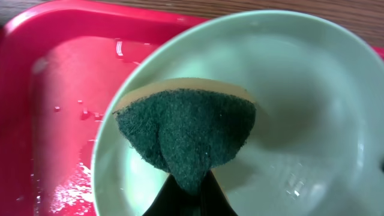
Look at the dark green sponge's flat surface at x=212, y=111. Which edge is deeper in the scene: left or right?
the right edge

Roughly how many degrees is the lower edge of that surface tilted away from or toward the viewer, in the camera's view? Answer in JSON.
{"direction": "away", "degrees": 4}

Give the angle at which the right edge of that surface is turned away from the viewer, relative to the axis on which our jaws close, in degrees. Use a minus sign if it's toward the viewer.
5

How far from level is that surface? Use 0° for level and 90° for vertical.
9°

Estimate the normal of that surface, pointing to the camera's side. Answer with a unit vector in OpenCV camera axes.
(0.08, 0.05, -1.00)

